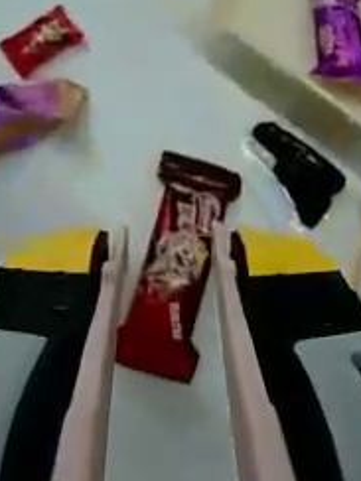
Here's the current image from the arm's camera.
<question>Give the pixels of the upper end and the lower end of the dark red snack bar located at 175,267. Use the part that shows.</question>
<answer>202,158 and 144,373</answer>
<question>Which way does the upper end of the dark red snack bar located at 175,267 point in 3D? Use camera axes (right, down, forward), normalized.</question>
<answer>[0.24, -0.96, 0.15]</answer>
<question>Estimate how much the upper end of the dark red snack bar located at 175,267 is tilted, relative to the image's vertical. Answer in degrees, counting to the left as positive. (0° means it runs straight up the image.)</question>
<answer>-15</answer>
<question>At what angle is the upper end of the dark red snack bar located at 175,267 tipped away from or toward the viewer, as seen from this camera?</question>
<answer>5 degrees away</answer>
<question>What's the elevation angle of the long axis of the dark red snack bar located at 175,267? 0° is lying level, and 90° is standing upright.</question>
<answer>0 degrees</answer>
